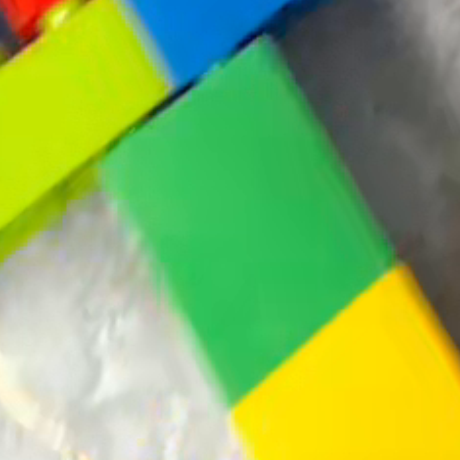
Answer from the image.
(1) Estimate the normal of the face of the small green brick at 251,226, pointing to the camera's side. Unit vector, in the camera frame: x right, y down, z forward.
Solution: x=0.00, y=-0.04, z=-1.00
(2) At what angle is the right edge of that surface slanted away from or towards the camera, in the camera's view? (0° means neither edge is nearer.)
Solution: 1 degree away from the camera
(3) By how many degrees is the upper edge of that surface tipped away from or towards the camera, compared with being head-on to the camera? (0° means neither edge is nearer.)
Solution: 2 degrees away from the camera
